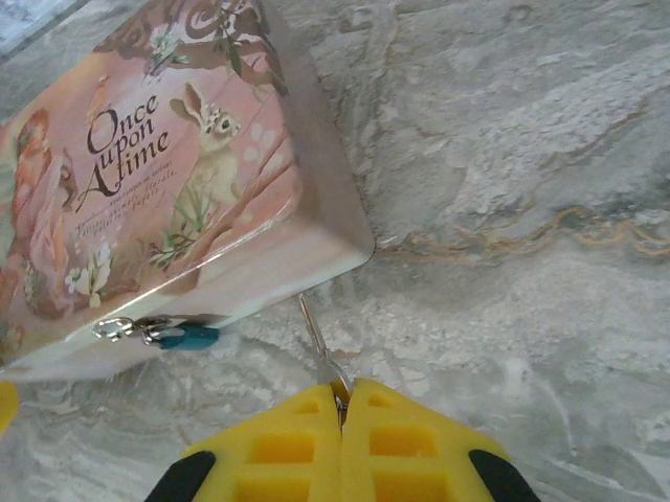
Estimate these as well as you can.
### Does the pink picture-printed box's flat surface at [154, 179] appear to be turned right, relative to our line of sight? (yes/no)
no

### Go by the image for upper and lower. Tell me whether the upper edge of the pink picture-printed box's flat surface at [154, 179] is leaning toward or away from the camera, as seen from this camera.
away

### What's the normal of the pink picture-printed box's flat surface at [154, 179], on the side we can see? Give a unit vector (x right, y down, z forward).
x=-0.42, y=-0.19, z=-0.89

